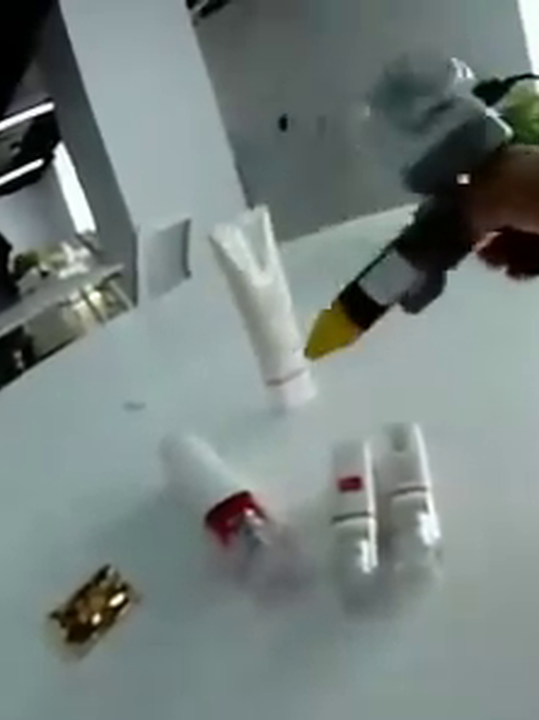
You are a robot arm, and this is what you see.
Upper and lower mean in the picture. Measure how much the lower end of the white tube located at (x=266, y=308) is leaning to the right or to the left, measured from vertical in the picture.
17° right
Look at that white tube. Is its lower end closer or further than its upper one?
further
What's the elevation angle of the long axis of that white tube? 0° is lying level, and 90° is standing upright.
89°
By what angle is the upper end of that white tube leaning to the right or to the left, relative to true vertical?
0°
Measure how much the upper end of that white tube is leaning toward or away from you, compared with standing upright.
1° away
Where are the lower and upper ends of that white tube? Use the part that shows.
(x=296, y=405) and (x=236, y=213)
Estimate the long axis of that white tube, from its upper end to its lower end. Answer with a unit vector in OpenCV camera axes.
[0.29, 0.89, 0.34]
